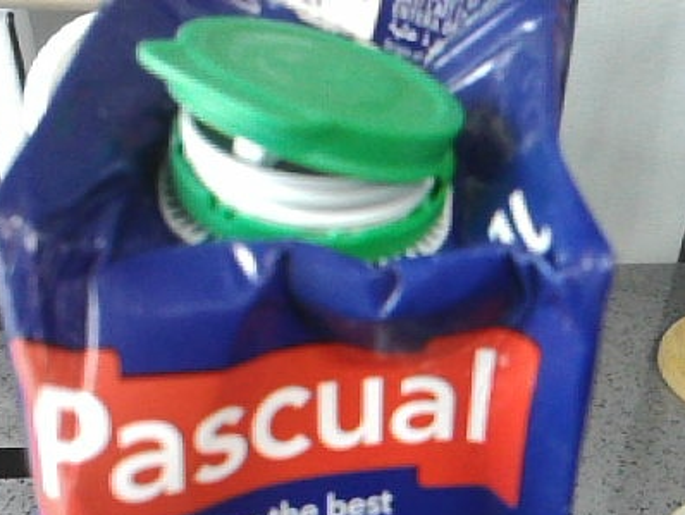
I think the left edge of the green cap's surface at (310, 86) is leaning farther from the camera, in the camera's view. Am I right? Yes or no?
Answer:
no
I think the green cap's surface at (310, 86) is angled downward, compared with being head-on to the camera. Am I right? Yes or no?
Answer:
no
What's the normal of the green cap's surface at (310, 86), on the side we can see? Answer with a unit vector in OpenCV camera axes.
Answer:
[0.21, -0.81, -0.55]
